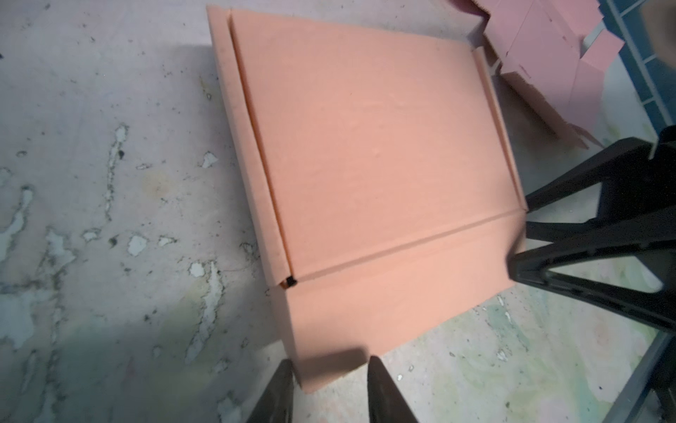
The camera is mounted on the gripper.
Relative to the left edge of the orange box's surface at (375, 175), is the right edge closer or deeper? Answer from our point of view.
deeper

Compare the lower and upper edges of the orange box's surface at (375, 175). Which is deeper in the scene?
upper

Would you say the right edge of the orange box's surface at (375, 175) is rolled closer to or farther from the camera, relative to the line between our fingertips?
farther

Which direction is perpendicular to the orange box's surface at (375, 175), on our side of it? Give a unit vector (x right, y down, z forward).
[0.40, -0.24, -0.88]

